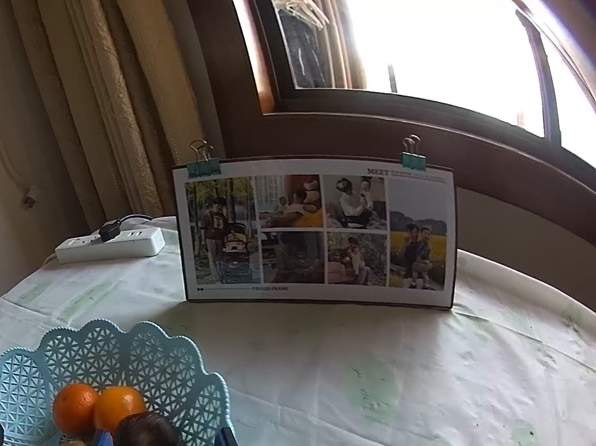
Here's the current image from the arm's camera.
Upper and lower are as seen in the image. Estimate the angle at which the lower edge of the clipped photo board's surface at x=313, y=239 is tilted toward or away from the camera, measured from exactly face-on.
Away by 5 degrees.
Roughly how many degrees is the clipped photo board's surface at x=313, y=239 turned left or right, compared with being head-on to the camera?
Right by 4 degrees.
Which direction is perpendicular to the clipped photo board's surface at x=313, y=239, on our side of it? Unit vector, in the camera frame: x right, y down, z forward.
[0.03, 0.04, -1.00]
